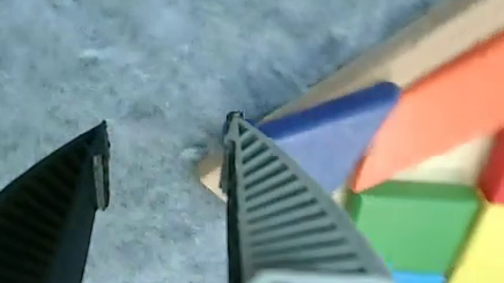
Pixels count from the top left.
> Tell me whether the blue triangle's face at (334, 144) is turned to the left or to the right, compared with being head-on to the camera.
Right.
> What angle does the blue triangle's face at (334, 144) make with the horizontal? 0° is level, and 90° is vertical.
7°.
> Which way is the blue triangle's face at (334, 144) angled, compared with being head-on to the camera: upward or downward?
Down.
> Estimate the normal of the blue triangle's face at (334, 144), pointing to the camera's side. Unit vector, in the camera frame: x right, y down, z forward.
[0.14, 0.71, -0.69]
